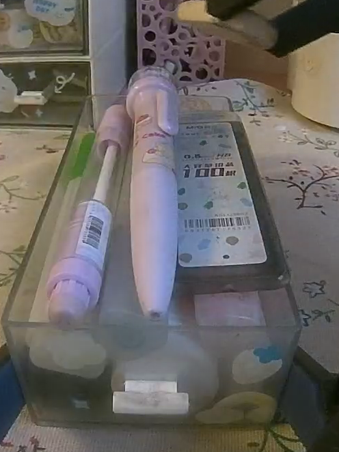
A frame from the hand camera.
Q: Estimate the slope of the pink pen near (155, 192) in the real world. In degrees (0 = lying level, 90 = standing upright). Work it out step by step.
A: Ends: lower (154, 319); upper (156, 65)
Axis, upper to lower (right, down, forward): [0.01, 0.70, -0.72]
Up: [0.02, -0.83, -0.56]
Result: 10 deg.
